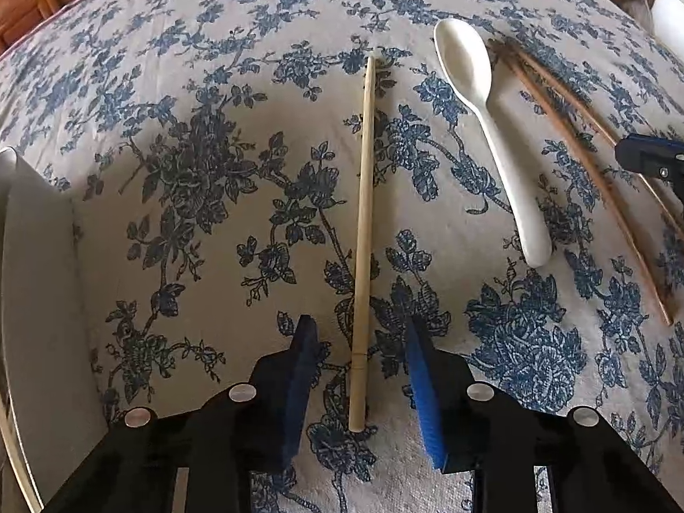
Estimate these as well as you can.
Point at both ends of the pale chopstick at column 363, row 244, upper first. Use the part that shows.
column 370, row 55 and column 355, row 432
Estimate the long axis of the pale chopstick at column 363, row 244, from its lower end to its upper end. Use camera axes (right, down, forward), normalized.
[0.06, -0.93, 0.37]
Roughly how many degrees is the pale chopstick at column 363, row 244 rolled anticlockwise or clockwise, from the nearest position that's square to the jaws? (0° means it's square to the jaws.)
3 deg clockwise.
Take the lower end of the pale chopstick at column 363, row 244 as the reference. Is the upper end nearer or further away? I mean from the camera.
Further away.
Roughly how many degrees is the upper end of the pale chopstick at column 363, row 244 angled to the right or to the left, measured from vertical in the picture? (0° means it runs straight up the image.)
2 deg right.
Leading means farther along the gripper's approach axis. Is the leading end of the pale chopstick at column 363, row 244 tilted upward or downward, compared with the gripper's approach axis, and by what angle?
50 deg up.
